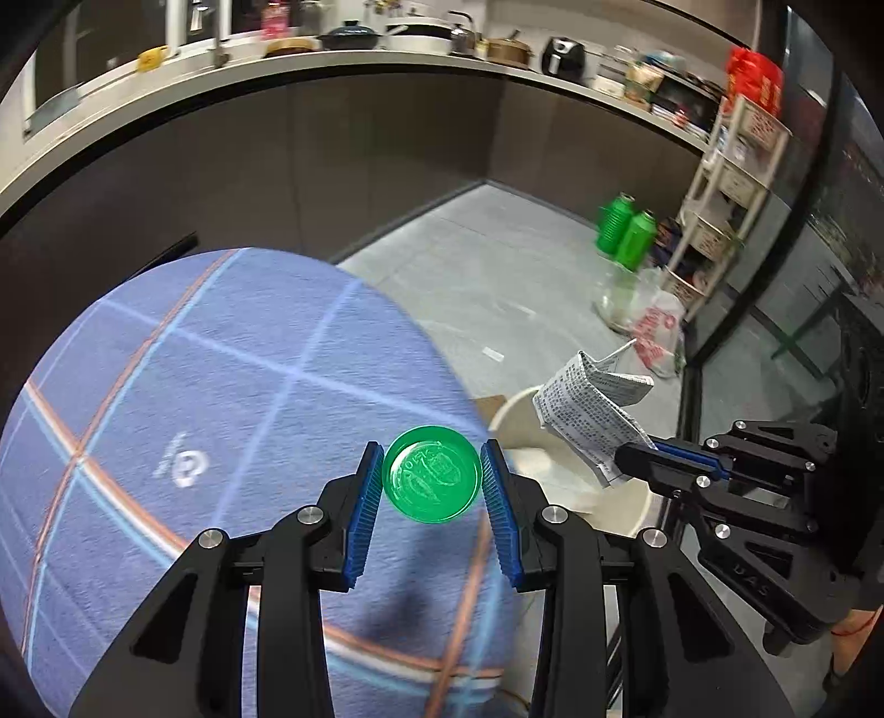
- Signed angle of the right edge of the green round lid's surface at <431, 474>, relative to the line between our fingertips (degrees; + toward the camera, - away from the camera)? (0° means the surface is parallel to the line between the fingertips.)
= -1
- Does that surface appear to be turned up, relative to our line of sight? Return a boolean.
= True
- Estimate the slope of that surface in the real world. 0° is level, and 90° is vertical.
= 10°
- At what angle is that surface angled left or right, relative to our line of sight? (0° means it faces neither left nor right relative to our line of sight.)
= 1° right
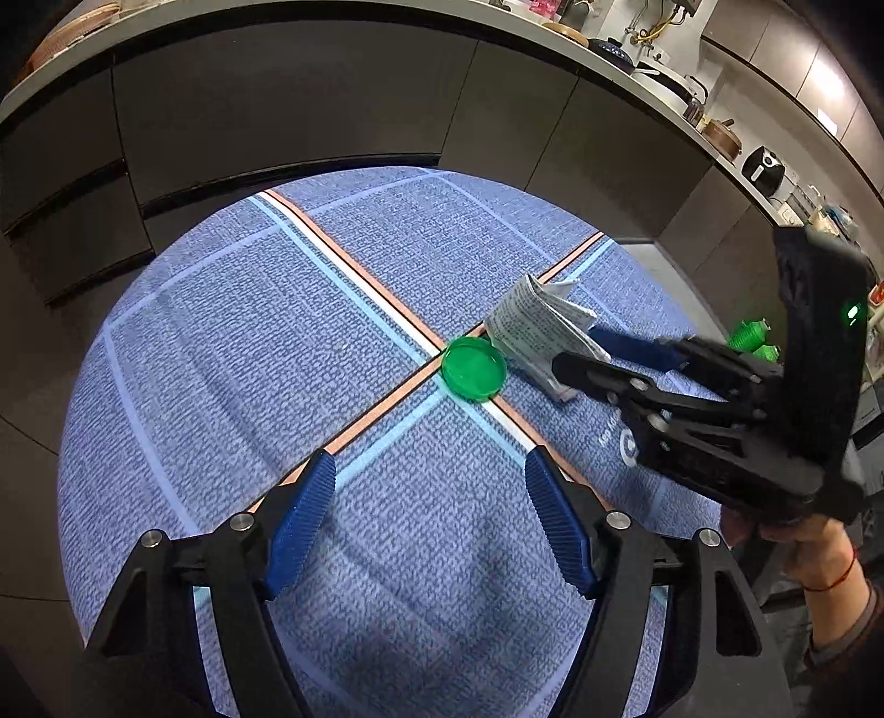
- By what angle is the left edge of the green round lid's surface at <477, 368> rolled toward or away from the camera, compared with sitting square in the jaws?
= 15° toward
